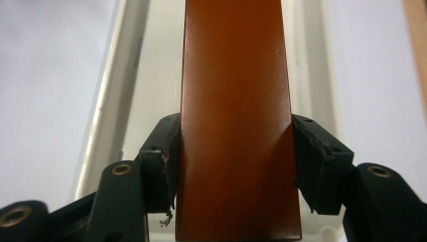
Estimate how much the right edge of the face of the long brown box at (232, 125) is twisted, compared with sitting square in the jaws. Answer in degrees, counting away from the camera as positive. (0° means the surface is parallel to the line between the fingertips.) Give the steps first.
Normal (right, down, forward): (0.04, -0.26, -0.97)
Line between the fingertips: (1.00, 0.01, 0.01)
Result: 2
